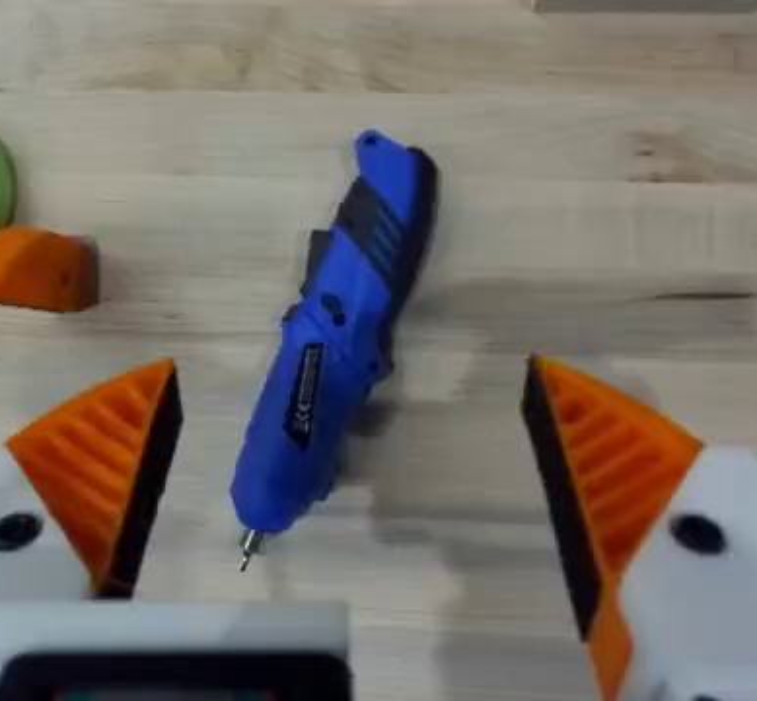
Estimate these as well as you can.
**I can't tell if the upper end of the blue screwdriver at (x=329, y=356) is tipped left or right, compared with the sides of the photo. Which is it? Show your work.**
Ends: upper (x=415, y=146); lower (x=242, y=569)
Result: right

